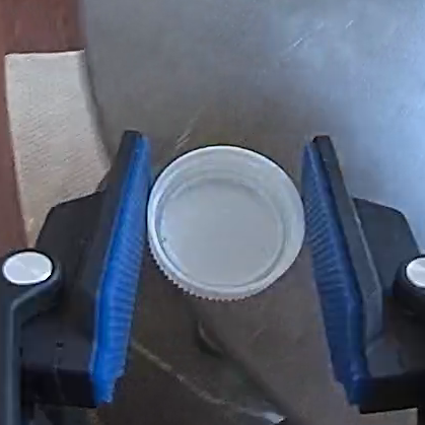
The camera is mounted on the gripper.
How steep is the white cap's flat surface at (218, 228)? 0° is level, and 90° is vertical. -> 12 degrees
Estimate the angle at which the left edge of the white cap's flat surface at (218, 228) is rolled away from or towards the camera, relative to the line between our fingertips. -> 13 degrees towards
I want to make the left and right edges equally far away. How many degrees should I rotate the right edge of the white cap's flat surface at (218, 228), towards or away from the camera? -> turn it 13 degrees towards the camera
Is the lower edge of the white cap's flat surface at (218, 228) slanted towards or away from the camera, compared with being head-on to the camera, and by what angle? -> 11 degrees towards
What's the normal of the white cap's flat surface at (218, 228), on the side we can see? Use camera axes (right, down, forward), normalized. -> [0.22, -0.21, -0.95]
